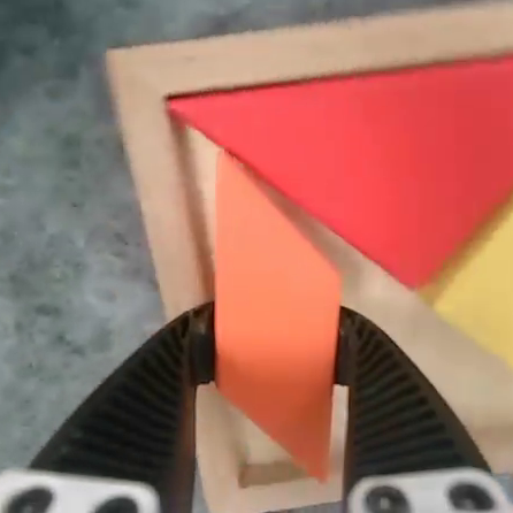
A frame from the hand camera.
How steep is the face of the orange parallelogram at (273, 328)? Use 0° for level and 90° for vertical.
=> 13 deg
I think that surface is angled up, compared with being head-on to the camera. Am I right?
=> No
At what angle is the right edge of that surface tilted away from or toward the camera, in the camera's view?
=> 0 deg
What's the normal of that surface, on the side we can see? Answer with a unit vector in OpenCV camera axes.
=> (-0.03, 0.18, -0.98)
